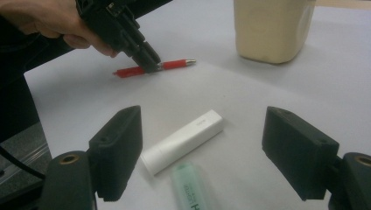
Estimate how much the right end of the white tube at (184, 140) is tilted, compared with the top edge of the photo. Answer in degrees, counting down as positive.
-33
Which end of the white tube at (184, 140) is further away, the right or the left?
The right end.
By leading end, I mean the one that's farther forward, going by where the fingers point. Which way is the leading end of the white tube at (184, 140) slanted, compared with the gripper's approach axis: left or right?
Right.
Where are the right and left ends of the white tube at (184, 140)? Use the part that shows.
(220, 116) and (145, 166)
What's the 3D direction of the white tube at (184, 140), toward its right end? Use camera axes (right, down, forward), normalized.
(0.82, -0.49, 0.29)
